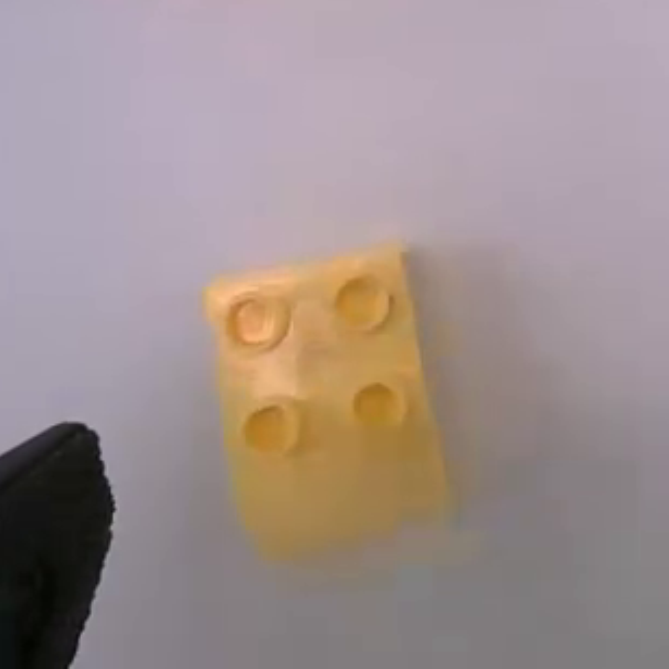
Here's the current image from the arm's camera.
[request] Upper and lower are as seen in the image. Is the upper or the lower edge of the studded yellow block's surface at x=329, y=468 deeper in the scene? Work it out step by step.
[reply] Normal (right, down, forward): (0.00, 0.24, -0.97)
Result: lower
